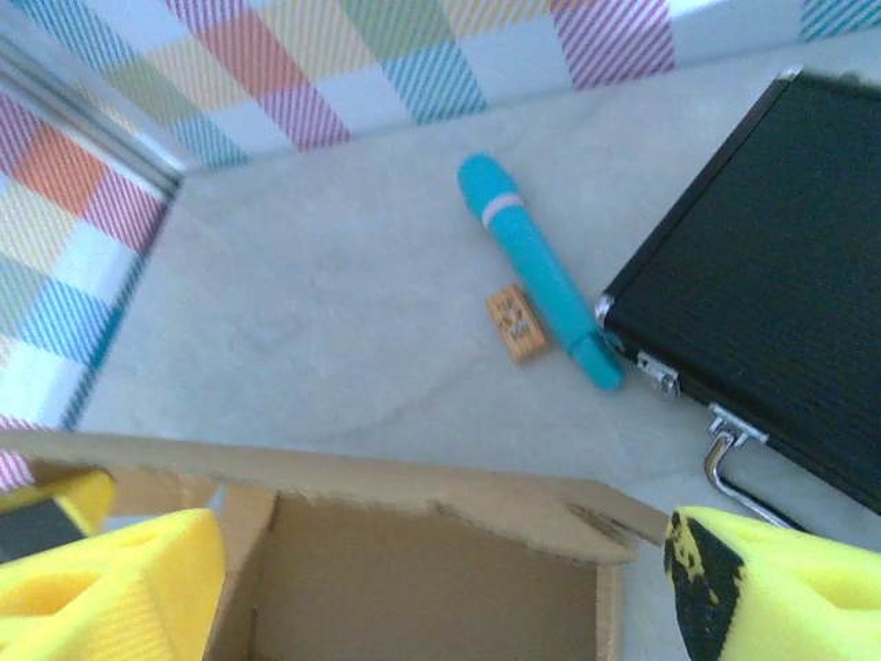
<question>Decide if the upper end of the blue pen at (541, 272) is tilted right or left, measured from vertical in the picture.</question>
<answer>left</answer>
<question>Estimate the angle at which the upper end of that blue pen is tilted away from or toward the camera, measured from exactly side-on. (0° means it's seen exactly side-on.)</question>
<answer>away by 32°</answer>
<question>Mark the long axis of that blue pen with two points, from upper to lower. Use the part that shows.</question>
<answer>(468, 157) and (613, 388)</answer>
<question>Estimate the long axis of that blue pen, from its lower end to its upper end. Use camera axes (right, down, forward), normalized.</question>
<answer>[-0.37, -0.79, 0.50]</answer>
